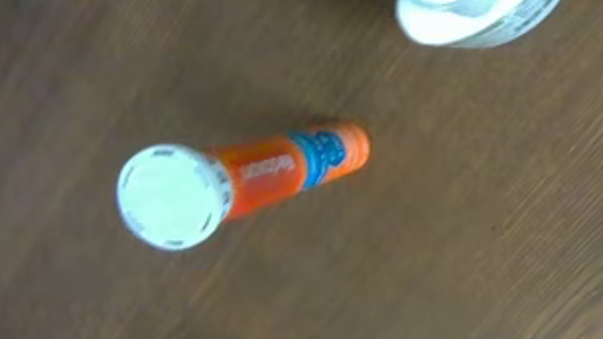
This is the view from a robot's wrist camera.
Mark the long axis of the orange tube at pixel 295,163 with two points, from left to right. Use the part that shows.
216,190 and 367,139
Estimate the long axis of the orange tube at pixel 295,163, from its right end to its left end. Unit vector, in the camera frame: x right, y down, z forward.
(-0.44, 0.17, -0.88)
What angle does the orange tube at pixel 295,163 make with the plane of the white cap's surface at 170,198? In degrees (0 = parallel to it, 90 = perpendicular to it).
87 degrees
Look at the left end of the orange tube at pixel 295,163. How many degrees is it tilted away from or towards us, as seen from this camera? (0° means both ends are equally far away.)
63 degrees towards
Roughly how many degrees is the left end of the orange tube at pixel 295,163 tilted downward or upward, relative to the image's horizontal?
19 degrees down
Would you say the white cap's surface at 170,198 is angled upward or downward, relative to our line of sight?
down
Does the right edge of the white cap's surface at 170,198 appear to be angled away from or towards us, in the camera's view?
towards
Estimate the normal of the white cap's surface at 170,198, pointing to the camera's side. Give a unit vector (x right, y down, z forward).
(-0.40, 0.18, -0.90)
